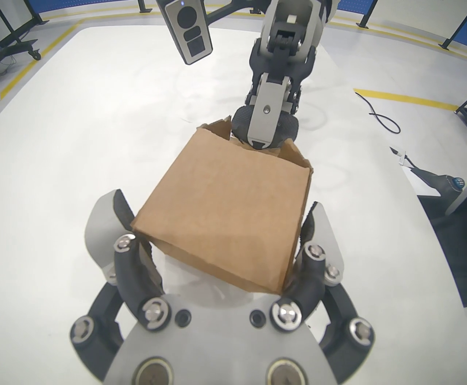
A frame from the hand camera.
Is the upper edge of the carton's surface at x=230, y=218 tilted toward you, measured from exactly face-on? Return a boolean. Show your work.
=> Normal (right, down, forward): [0.10, -0.45, -0.89]
Result: false
